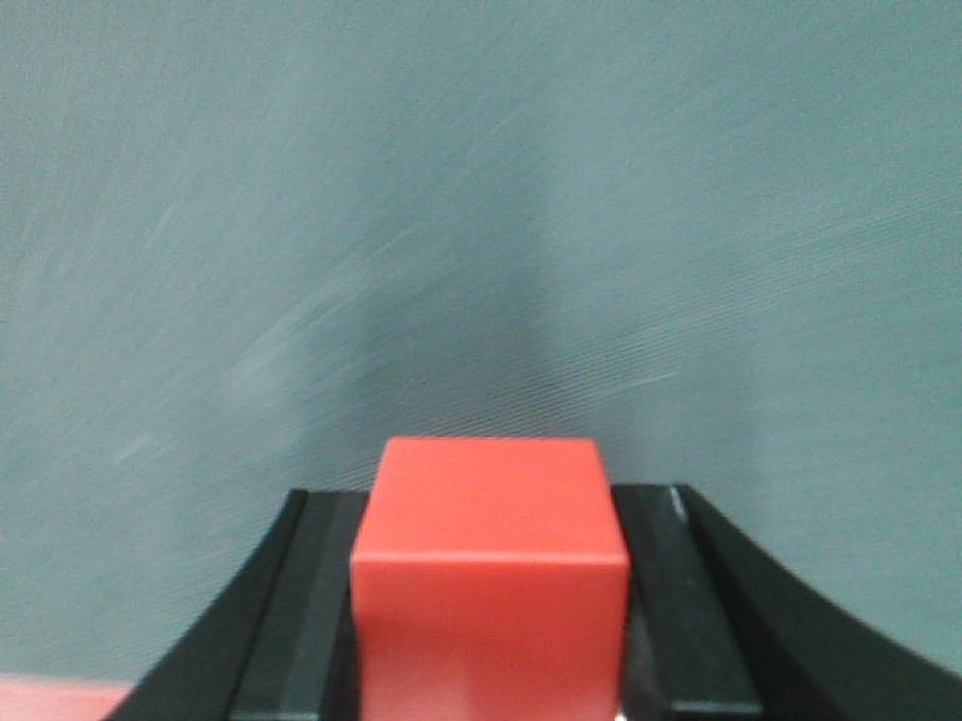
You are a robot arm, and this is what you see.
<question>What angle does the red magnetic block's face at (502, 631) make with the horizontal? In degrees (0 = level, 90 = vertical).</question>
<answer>34°</answer>
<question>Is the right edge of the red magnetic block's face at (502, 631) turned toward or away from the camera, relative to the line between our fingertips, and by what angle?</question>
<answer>0°</answer>
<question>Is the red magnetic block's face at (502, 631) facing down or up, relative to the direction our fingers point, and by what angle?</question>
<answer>down by 2°</answer>
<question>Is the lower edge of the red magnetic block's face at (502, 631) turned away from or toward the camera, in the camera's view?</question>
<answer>away</answer>
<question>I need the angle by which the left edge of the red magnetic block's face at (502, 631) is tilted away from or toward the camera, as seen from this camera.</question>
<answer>toward by 2°</answer>
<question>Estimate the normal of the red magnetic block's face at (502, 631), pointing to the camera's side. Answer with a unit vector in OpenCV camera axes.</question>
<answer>(0.00, 0.42, -0.91)</answer>
